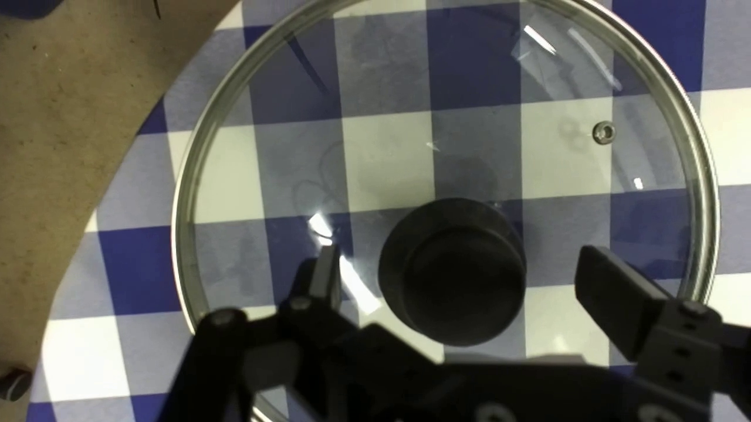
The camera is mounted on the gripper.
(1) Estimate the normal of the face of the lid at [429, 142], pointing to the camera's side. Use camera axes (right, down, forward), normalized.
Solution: [-0.02, 0.18, -0.98]
